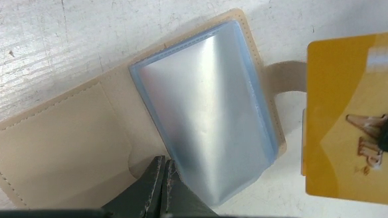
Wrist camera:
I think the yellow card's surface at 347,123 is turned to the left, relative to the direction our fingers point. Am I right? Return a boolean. True
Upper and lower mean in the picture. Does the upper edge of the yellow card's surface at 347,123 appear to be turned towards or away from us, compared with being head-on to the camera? Towards
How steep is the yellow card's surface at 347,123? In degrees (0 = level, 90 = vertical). 54 degrees
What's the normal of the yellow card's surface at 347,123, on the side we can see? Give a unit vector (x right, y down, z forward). x=-0.37, y=0.37, z=-0.85
